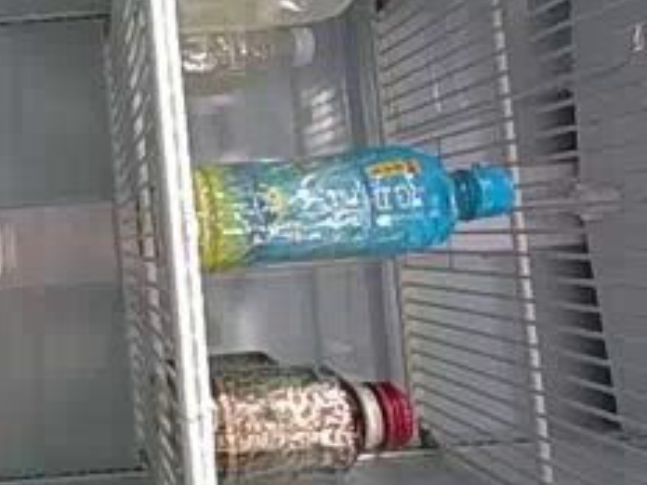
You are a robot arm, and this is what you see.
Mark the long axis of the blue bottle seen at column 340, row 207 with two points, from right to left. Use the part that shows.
column 513, row 192 and column 197, row 220
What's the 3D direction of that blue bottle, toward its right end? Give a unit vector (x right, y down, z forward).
(0.91, -0.09, 0.40)
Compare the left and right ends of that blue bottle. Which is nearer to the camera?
the left end
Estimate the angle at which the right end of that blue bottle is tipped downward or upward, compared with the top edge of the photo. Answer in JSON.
{"direction": "up", "degrees": 5}
